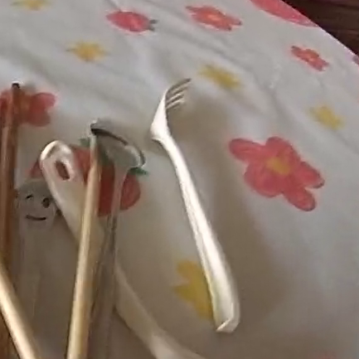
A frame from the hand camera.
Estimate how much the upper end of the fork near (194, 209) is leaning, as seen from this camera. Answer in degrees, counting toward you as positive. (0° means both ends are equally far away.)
-42
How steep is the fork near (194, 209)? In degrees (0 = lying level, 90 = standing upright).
1°
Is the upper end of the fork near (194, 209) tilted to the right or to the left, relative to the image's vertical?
To the left
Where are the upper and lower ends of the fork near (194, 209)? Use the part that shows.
(146, 91) and (236, 330)
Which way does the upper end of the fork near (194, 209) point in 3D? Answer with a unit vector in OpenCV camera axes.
[-0.26, -0.69, 0.68]
